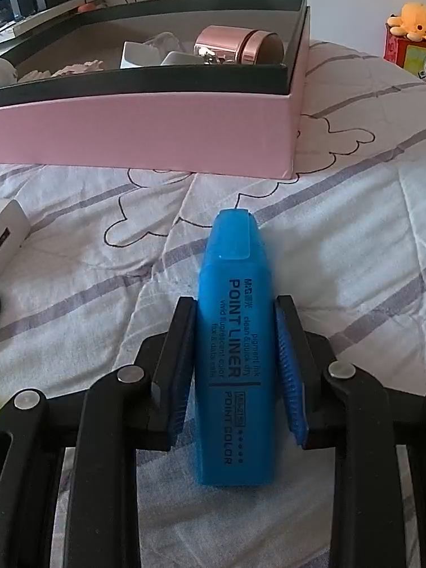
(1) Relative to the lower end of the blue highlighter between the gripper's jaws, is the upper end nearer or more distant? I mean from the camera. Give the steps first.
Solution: Ends: upper (237,208); lower (233,488)
Axis, lower to upper (right, down, forward): x=0.05, y=-0.87, z=0.49
Result: More distant.
